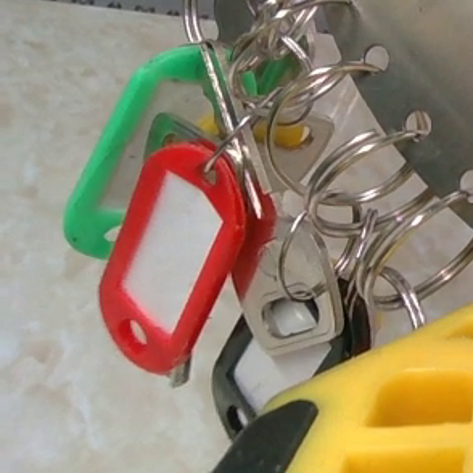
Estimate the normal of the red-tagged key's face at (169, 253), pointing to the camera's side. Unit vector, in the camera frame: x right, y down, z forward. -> [-0.65, 0.31, -0.70]
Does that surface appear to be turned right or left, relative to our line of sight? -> left
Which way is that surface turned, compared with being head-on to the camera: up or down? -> down
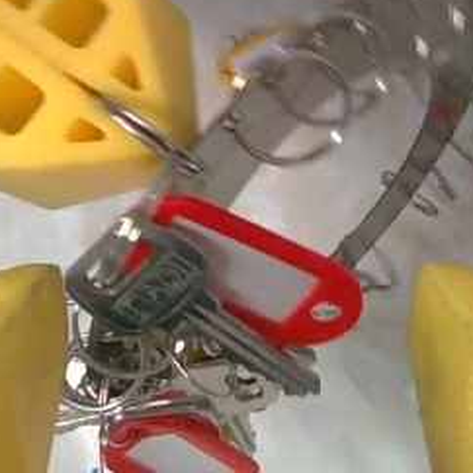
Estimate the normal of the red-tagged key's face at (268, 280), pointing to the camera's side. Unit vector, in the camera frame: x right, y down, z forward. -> [-0.05, 0.64, -0.77]
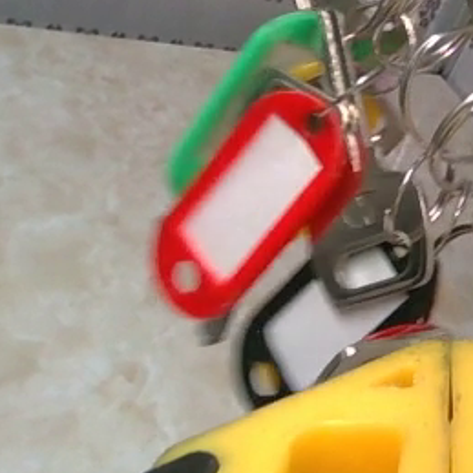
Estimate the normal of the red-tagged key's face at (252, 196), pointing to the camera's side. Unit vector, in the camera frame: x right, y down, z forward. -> [-0.54, 0.06, -0.84]
